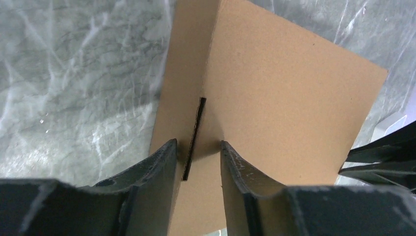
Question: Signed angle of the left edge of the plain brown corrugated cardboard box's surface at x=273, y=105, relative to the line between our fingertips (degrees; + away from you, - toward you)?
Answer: -32

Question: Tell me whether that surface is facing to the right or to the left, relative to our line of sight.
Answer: to the right

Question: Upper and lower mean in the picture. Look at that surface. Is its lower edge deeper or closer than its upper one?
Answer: deeper

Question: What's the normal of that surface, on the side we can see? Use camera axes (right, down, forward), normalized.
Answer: [0.53, 0.34, -0.78]

